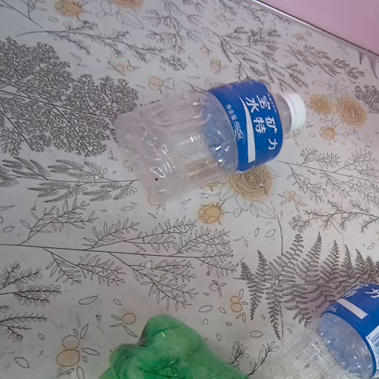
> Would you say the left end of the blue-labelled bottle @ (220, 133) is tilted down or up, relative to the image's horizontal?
Down
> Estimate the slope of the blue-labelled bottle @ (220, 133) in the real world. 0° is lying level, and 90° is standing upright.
0°
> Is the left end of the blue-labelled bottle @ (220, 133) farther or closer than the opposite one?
Closer
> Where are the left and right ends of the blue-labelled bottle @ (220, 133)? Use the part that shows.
(132, 168) and (303, 100)
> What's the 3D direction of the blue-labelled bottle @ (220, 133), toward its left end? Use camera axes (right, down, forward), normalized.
(-0.85, 0.42, -0.32)
